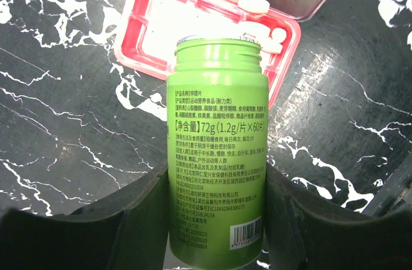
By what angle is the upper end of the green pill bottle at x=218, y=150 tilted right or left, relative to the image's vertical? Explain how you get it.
Ends: upper x=219, y=36; lower x=218, y=269
Result: 0°.
